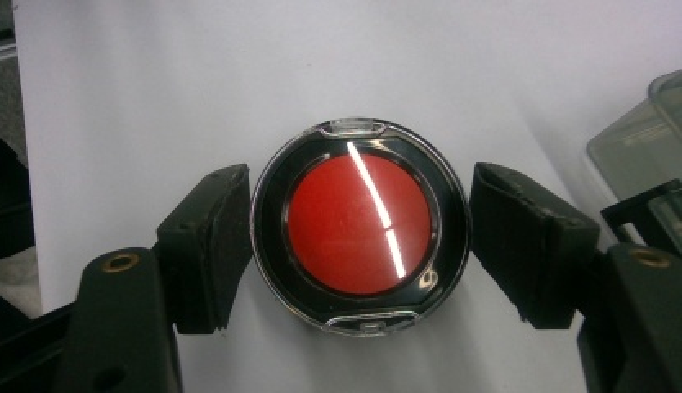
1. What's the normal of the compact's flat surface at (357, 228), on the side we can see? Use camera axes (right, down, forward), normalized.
x=0.01, y=-0.21, z=-0.98
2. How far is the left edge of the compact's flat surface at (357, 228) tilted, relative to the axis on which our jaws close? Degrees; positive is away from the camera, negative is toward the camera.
1
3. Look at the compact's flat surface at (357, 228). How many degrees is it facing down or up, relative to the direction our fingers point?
30° up
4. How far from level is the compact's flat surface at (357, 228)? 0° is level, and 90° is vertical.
9°
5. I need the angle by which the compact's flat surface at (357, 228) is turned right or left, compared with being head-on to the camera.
3° right
